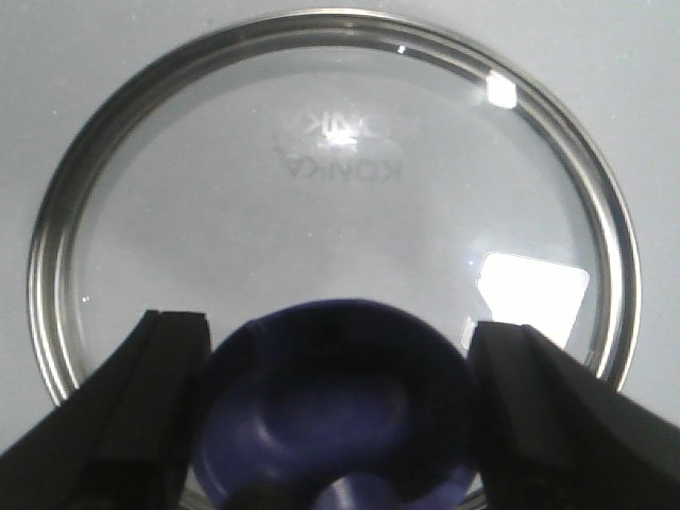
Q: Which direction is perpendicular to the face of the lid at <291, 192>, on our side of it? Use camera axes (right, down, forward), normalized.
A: [-0.02, 0.29, -0.96]
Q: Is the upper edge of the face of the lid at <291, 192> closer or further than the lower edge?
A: closer
